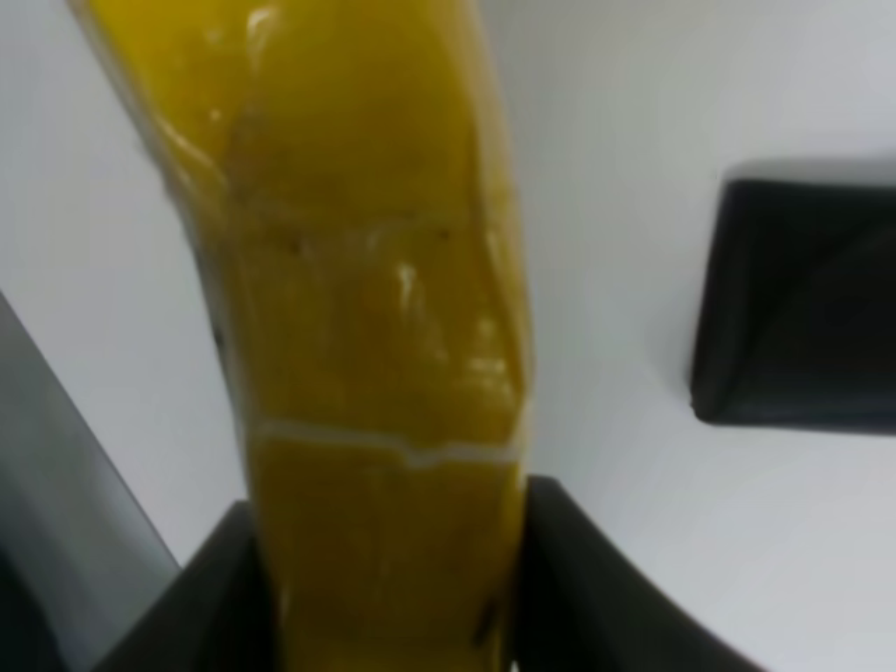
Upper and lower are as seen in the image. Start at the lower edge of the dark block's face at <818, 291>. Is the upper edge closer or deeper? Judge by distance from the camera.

deeper

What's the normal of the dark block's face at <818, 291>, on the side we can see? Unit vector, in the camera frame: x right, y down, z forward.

[-0.25, -0.20, -0.95]

